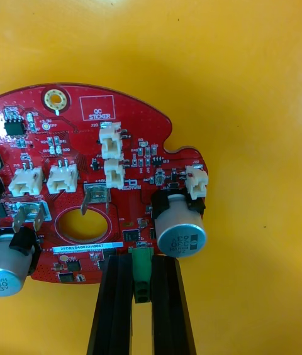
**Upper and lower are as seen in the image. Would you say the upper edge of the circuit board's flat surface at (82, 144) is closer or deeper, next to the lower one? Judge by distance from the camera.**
closer

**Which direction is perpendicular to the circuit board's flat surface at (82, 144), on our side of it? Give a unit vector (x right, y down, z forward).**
x=0.11, y=0.54, z=-0.83

